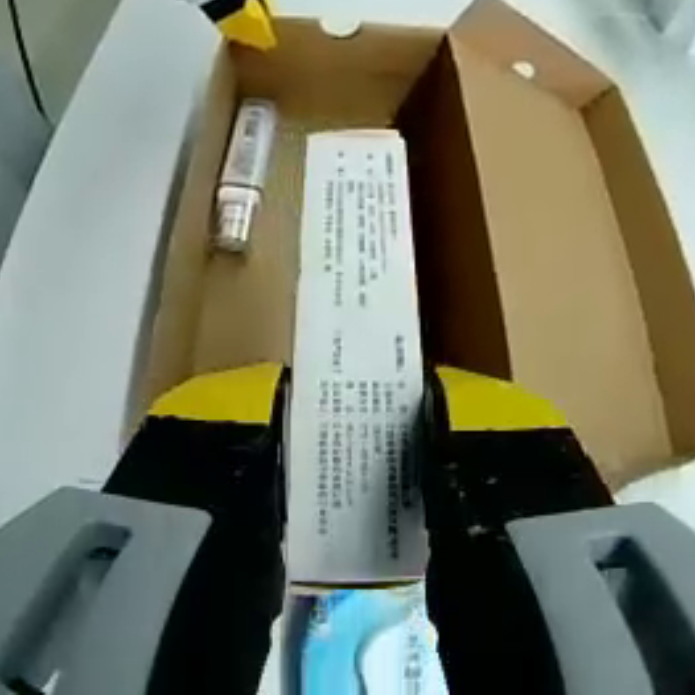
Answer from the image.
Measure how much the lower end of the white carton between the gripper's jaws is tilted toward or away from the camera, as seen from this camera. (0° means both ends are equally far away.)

25 degrees toward

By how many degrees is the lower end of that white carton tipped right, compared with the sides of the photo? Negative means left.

-1

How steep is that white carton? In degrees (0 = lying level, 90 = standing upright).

1 degree

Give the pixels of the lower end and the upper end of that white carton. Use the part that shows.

349,586 and 358,133

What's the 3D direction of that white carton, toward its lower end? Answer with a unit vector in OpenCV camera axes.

[-0.03, 0.92, -0.38]

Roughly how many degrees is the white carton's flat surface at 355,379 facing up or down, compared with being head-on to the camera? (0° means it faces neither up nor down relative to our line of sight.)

19 degrees up

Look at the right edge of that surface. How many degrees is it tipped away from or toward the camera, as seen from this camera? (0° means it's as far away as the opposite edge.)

3 degrees away

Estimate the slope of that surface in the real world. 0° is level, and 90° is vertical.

4 degrees

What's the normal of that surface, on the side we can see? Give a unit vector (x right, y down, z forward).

[0.03, -0.38, -0.92]

